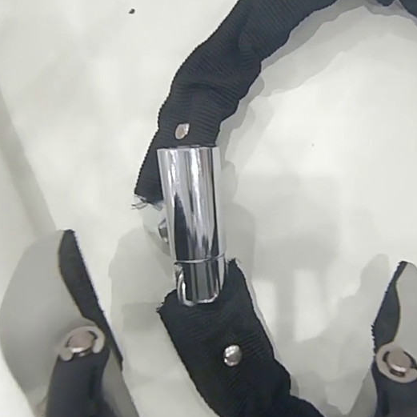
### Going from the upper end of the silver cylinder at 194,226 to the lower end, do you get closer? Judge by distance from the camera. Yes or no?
No

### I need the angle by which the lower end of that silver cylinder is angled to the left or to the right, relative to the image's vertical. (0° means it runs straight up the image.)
4° right

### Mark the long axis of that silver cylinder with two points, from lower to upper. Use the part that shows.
200,304 and 189,146

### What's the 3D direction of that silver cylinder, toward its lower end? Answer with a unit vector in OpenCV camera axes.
(0.05, 0.99, 0.15)

